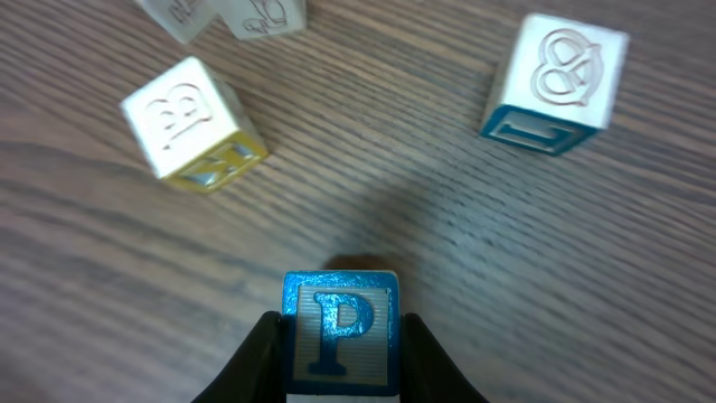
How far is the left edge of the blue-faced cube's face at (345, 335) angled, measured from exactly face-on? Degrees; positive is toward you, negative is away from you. -4
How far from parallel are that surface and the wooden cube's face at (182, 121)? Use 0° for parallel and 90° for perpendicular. 8 degrees
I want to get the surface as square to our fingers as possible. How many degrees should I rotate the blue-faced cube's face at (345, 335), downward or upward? turn it downward by 38 degrees
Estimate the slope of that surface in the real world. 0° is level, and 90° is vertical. 6 degrees
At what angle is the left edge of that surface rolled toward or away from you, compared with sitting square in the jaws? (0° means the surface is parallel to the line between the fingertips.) away from me by 3 degrees
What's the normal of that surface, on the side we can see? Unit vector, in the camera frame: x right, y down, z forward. x=-0.04, y=-0.22, z=-0.97
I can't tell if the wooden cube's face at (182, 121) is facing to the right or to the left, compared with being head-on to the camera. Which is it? to the left
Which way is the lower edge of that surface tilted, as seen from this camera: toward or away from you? toward me
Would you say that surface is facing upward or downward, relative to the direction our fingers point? upward
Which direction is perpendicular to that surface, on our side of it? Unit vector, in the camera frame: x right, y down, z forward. x=-0.12, y=-0.11, z=-0.99
